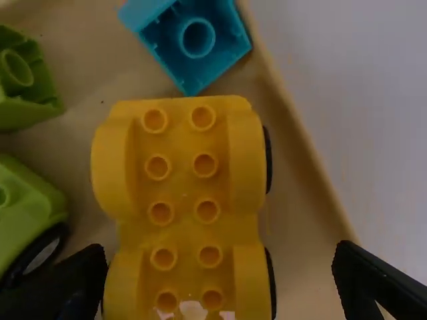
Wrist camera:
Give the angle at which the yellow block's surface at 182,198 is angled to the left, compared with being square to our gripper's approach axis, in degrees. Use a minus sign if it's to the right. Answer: -1
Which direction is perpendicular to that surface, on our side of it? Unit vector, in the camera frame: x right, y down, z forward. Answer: [-0.01, 0.01, -1.00]
